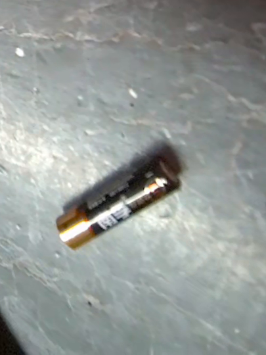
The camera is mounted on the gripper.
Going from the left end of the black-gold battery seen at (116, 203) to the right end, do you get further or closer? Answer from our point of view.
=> closer
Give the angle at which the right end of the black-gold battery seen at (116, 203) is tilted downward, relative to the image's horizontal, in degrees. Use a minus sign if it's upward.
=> -30
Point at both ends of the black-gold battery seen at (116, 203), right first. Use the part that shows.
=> (175, 168) and (59, 237)
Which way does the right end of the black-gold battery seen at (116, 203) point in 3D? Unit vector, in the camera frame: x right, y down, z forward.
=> [0.77, -0.52, -0.36]
